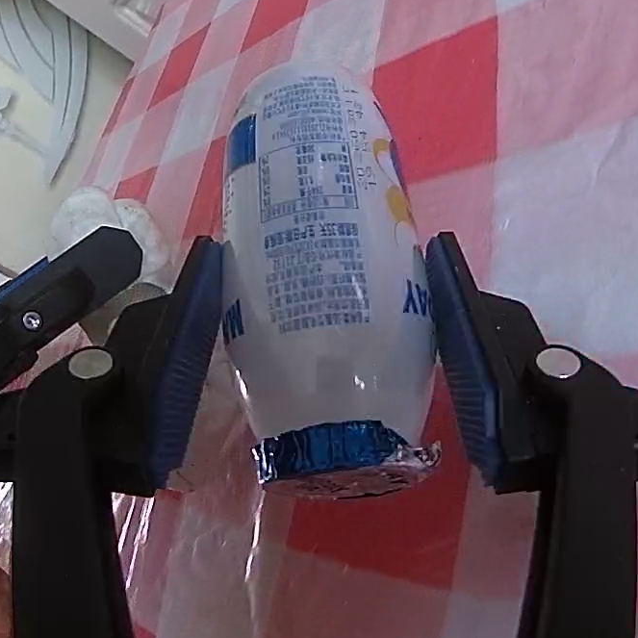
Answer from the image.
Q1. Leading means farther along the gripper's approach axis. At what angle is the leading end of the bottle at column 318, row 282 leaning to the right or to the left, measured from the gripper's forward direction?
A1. 5° to the left

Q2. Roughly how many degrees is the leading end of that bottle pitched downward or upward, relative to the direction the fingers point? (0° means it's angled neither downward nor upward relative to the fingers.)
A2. 35° upward

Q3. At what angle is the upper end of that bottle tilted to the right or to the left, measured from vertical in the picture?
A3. 4° to the left

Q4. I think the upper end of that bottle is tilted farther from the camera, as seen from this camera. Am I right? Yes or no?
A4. Yes

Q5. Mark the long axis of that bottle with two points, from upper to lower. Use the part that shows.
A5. column 304, row 63 and column 333, row 498

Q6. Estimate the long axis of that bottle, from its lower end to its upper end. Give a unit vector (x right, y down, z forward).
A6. (-0.06, -0.94, 0.33)

